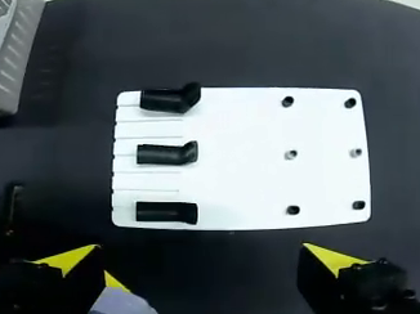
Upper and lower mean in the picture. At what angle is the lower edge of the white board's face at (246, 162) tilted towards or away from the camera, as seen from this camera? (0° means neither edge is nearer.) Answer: towards by 7°
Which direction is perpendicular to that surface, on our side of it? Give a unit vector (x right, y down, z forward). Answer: x=-0.05, y=-0.15, z=-0.99
